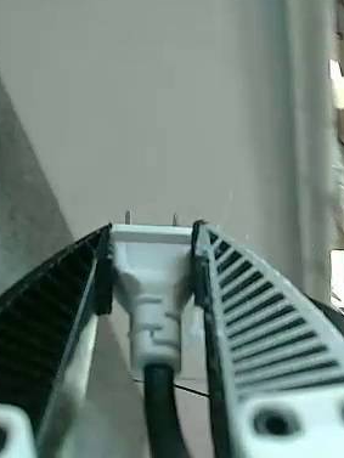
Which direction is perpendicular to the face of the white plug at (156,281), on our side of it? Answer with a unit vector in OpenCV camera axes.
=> x=0.13, y=-0.60, z=-0.79
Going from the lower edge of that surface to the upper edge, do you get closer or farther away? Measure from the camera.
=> Farther away
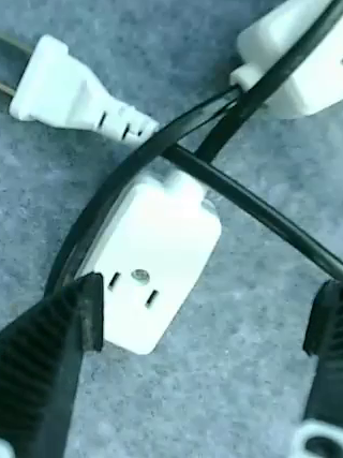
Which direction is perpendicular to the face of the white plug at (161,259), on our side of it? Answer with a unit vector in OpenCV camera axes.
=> x=0.08, y=0.33, z=-0.94
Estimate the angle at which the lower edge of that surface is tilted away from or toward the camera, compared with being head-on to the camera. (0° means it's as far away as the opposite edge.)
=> Away by 23°
